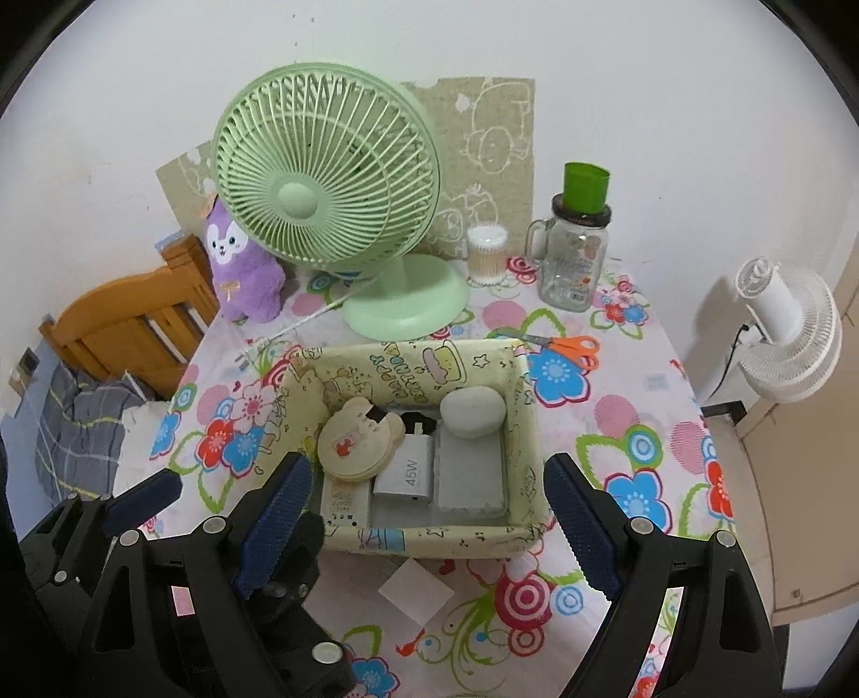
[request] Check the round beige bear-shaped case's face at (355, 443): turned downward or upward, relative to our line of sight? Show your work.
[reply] Normal (right, down, forward): (-0.23, -0.65, -0.73)
Result: Upward
